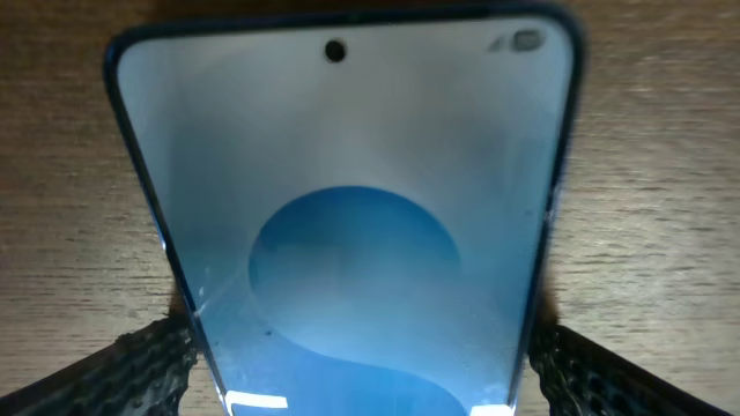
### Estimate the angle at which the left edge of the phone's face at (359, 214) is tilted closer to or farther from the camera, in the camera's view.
farther from the camera by 2°

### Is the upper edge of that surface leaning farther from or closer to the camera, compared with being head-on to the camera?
closer to the camera

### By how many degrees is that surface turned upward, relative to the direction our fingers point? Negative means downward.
0

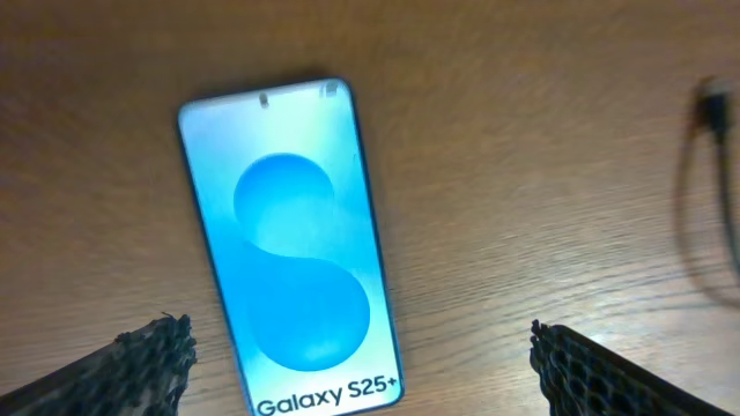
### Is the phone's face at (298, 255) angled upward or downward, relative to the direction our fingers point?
upward

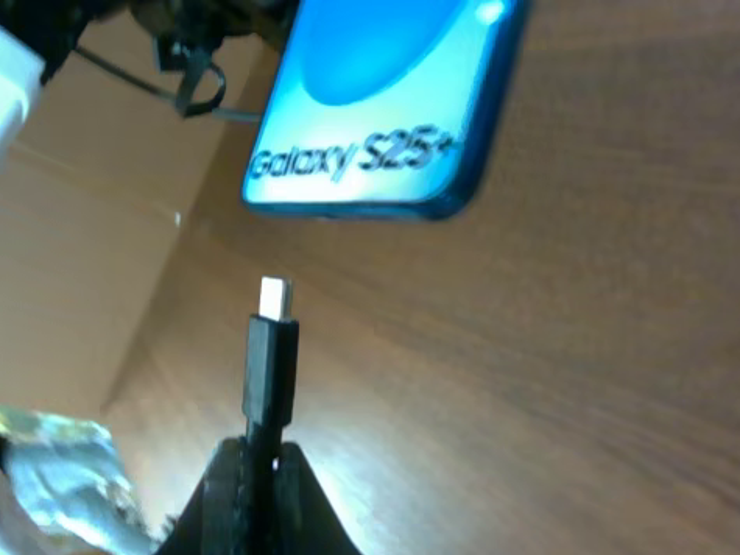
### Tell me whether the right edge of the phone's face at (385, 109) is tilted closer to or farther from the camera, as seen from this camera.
closer to the camera

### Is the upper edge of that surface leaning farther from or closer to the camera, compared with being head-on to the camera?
farther from the camera

